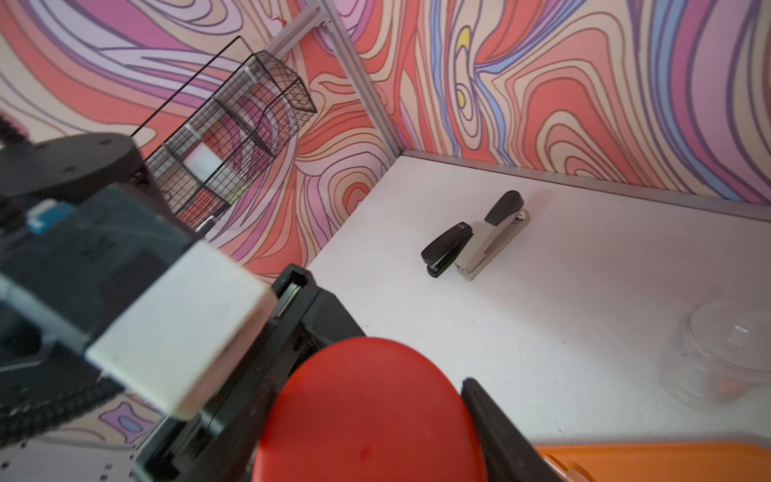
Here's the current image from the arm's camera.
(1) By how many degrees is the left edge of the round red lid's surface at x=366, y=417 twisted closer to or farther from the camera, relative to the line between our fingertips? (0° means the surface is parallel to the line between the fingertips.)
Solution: 1 deg farther from the camera.
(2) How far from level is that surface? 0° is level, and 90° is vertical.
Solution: 29 deg.
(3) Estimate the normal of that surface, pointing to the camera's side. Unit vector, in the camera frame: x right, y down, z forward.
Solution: x=0.02, y=-0.59, z=-0.81
